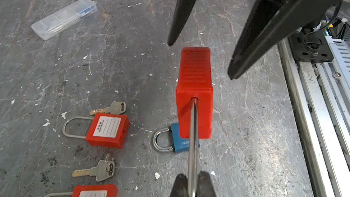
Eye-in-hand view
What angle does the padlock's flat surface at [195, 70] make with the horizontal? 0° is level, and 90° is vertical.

14°

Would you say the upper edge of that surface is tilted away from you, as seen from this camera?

Yes

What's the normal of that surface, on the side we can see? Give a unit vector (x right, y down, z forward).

[-0.05, -0.73, -0.68]

